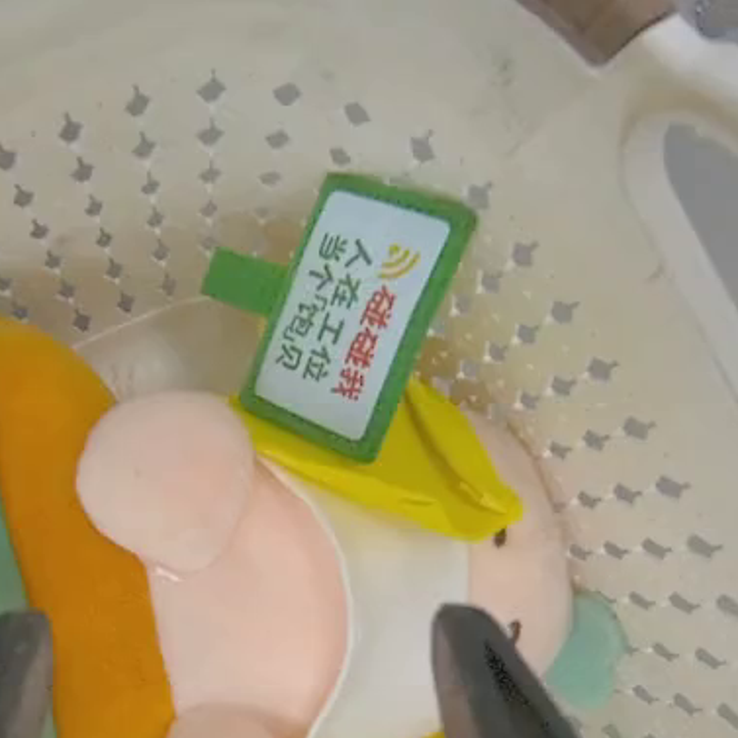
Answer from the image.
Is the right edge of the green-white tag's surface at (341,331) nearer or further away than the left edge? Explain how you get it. Normal (right, down, forward): [-0.52, -0.16, -0.84]
Result: Nearer
